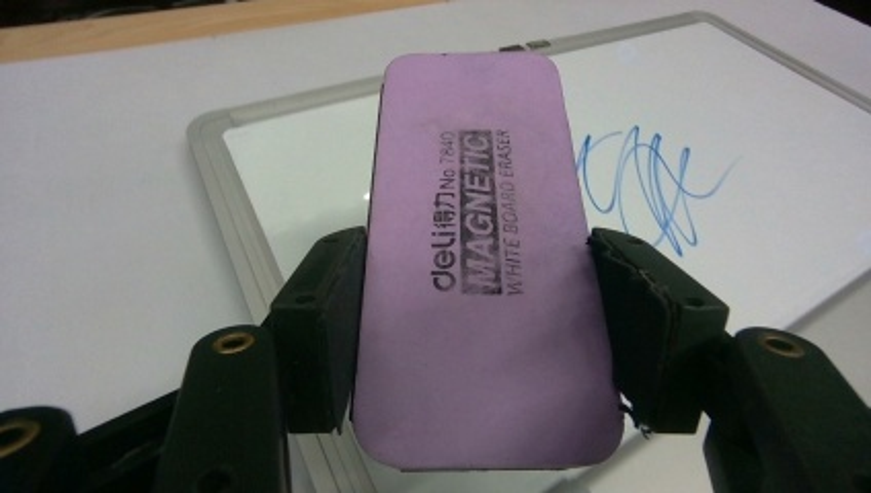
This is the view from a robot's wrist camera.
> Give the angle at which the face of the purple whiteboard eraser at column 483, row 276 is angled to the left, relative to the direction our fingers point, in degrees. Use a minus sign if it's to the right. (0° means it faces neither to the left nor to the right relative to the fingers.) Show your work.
Normal (right, down, forward): [0.00, -0.43, -0.90]
Fingers: [0.00, -0.30, 0.95]
Result: 0
